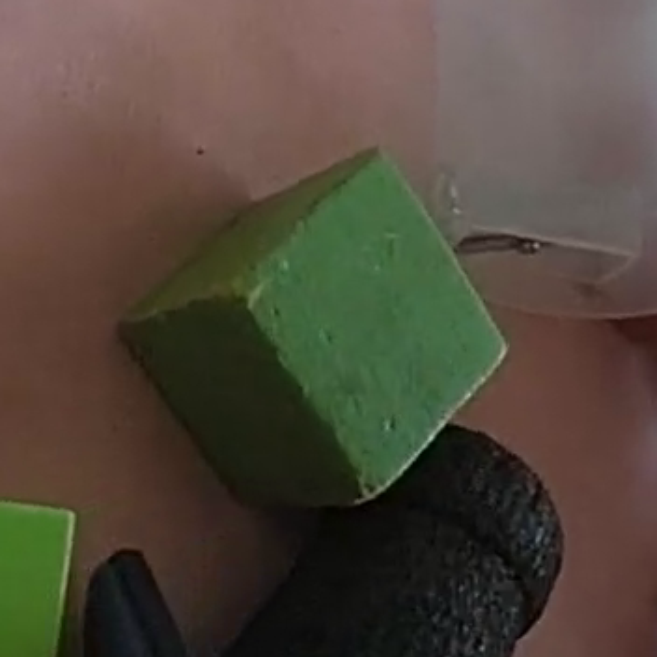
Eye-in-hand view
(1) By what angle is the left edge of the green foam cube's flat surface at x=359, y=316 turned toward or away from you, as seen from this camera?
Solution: 37 degrees toward
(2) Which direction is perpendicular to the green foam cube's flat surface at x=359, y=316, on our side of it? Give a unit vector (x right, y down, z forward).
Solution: [0.57, -0.18, -0.80]
